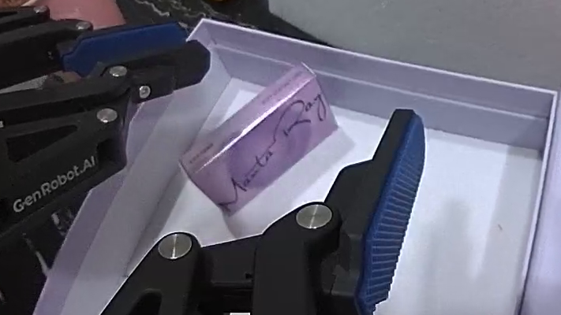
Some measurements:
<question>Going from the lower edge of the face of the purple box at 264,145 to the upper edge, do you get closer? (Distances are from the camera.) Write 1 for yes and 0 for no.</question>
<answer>1</answer>
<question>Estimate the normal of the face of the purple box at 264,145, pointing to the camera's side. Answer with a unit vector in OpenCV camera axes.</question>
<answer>(0.54, 0.60, -0.59)</answer>
